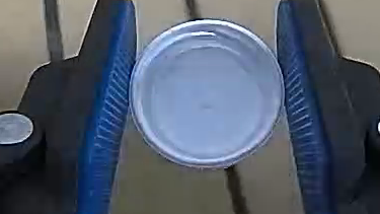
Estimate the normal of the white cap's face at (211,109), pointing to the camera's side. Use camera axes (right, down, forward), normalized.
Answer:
(0.02, -0.14, -0.99)
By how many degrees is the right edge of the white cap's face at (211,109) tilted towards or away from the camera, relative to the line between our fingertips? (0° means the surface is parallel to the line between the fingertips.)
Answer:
Away from the camera by 1°
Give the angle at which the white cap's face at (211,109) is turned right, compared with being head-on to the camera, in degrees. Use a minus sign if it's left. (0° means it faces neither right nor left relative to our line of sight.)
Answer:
3
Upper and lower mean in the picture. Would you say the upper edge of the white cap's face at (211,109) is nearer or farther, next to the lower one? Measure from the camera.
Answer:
Farther
